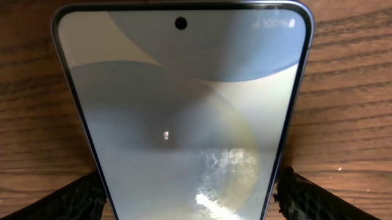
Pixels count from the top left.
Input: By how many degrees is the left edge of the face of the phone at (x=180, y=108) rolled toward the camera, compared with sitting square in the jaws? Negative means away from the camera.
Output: 0
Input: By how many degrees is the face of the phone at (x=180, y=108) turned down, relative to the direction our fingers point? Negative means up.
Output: 2
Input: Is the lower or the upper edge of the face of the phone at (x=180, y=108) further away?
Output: lower
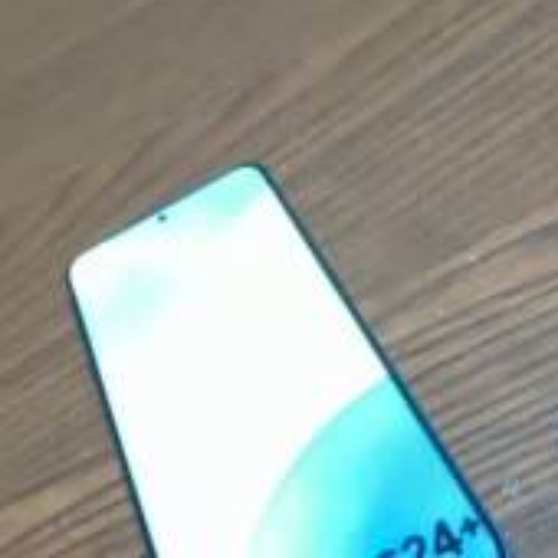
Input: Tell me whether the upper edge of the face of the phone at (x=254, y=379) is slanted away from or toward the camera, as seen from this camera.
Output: away
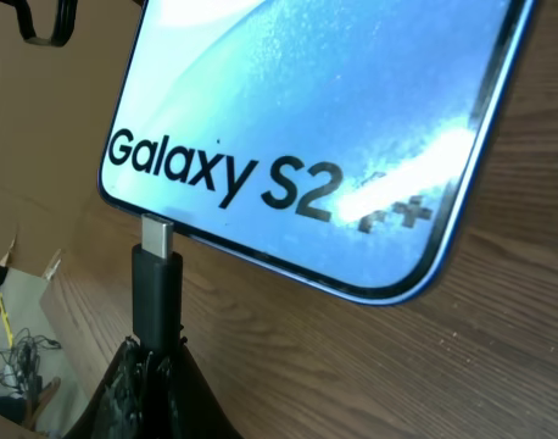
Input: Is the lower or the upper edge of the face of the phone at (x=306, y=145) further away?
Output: upper
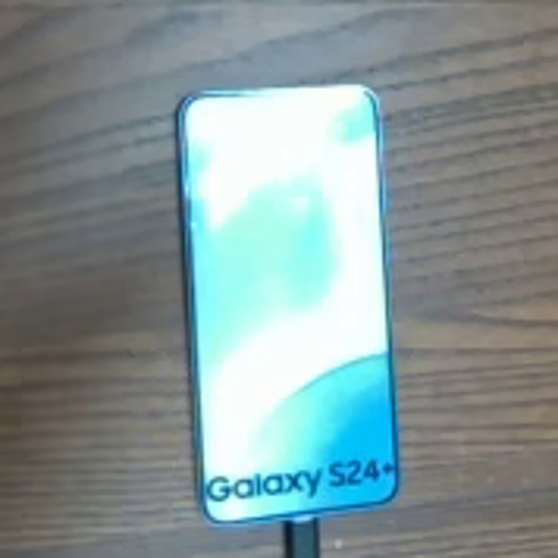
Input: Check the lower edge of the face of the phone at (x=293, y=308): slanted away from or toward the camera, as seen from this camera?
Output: away
